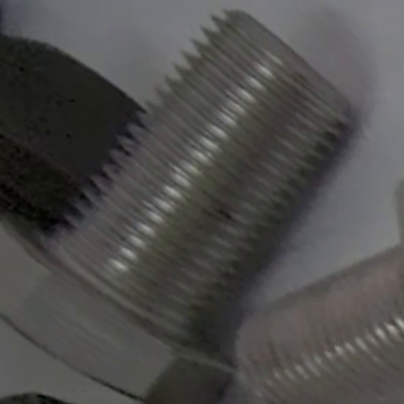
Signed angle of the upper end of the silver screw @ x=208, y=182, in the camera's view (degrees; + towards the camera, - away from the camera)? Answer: 7
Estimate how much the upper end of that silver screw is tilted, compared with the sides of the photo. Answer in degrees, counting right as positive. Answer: 35
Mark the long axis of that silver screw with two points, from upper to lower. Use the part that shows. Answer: x=298, y=54 and x=118, y=311
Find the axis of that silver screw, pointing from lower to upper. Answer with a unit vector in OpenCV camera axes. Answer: (0.56, -0.81, -0.14)
